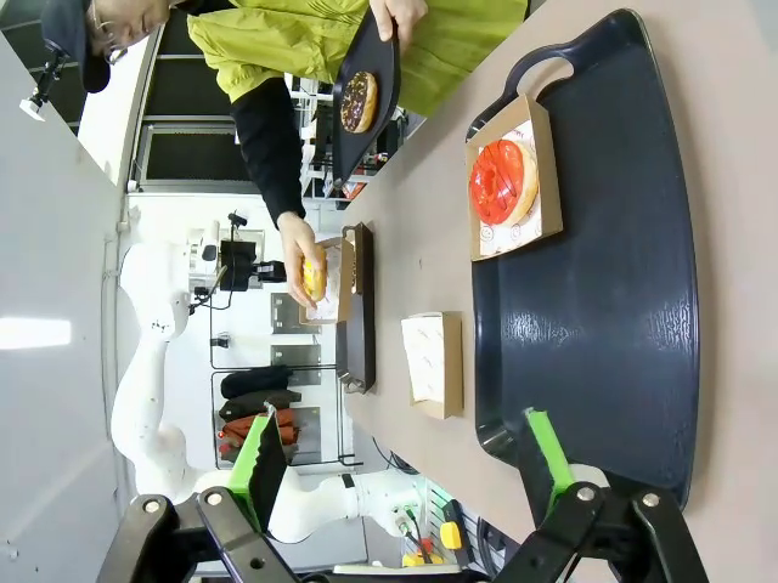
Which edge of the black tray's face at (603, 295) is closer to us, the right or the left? Right.
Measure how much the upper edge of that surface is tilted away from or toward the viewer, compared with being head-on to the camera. Away by 1°.
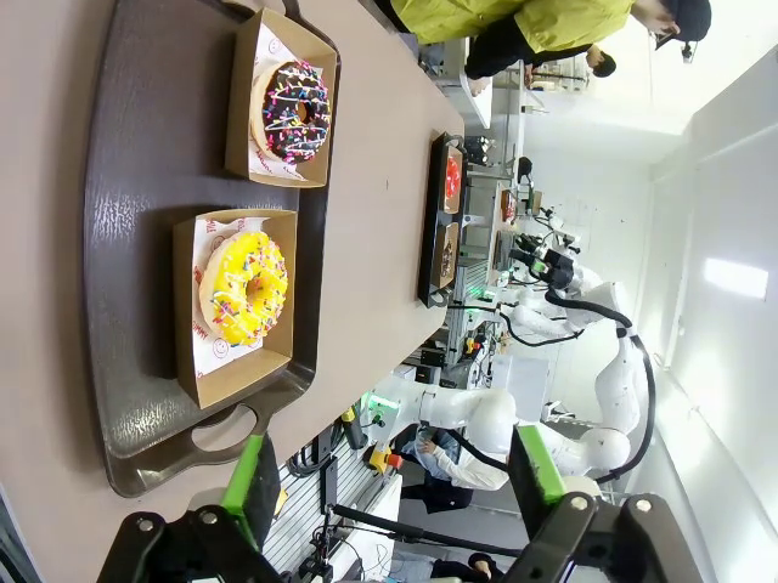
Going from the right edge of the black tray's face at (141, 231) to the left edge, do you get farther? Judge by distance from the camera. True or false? False.
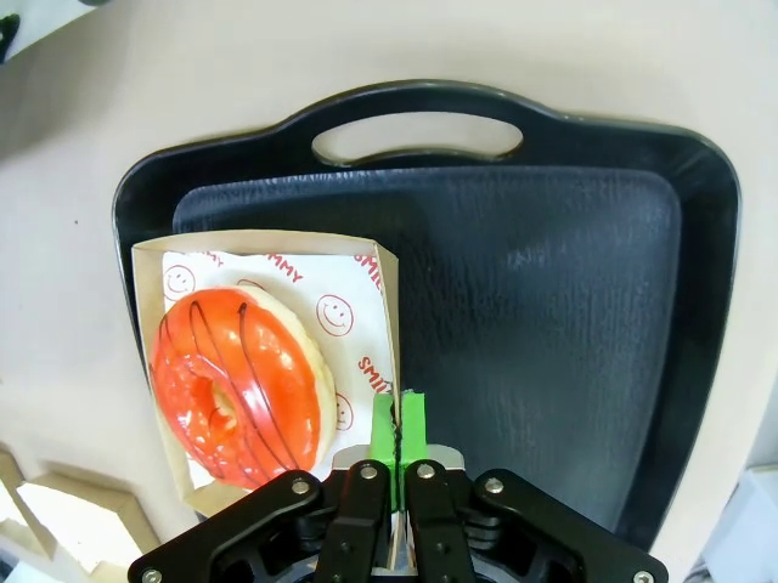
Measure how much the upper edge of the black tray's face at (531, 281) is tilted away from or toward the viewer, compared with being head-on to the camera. Toward by 17°.
